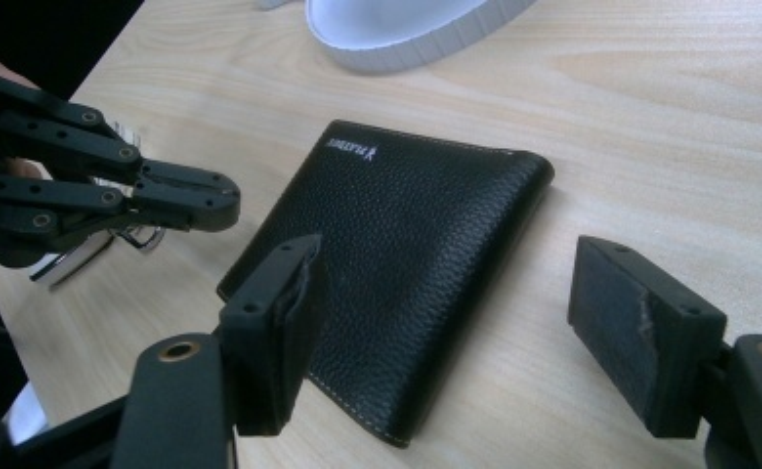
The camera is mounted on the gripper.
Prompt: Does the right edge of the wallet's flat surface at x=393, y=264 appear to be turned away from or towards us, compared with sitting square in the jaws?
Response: Towards

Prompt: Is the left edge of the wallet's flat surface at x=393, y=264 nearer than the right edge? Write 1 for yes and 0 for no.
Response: 0

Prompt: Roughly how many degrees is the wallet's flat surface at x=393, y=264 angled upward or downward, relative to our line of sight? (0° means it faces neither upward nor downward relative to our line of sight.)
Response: 24° up

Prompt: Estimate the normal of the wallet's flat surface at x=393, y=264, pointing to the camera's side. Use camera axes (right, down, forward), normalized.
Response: x=-0.51, y=-0.42, z=-0.75

